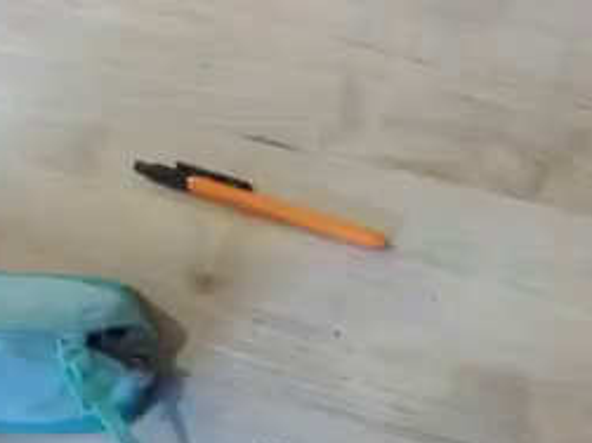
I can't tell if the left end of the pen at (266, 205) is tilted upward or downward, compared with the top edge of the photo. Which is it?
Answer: up
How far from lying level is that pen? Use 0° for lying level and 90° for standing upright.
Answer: 0 degrees
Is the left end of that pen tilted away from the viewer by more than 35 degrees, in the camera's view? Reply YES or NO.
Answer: NO
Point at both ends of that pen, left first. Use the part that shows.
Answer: (133, 161) and (387, 246)
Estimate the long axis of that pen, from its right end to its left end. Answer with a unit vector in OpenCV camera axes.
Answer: (-0.88, -0.28, 0.39)
